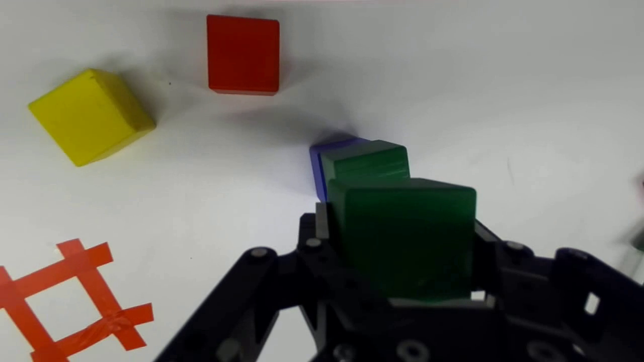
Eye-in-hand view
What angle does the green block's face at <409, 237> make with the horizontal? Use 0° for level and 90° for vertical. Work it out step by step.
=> Normal (right, down, forward): (0.09, 0.08, -0.99)
Up: (0.19, 0.20, -0.96)
Result: 9°.
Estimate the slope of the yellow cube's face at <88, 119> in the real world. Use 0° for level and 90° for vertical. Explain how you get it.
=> Normal (right, down, forward): (0.19, 0.21, -0.96)
Up: (0.19, 0.20, -0.96)
Result: 1°.
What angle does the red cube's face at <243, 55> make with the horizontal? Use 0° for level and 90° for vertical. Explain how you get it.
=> Normal (right, down, forward): (0.19, 0.21, -0.96)
Up: (0.19, 0.20, -0.96)
Result: 1°.
